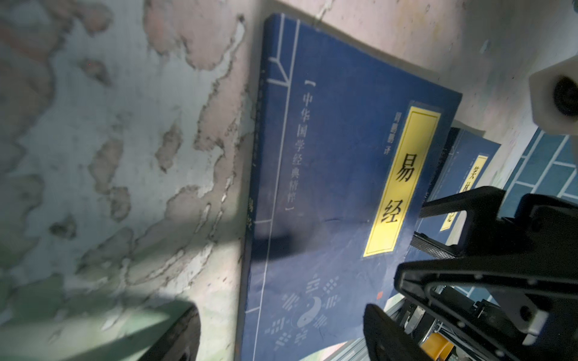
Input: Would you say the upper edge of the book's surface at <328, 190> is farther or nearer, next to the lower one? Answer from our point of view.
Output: Nearer
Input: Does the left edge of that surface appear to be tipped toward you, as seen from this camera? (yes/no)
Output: Yes
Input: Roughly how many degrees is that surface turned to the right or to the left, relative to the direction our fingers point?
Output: Right by 26 degrees
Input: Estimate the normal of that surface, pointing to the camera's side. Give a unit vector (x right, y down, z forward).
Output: (0.48, 0.29, -0.82)
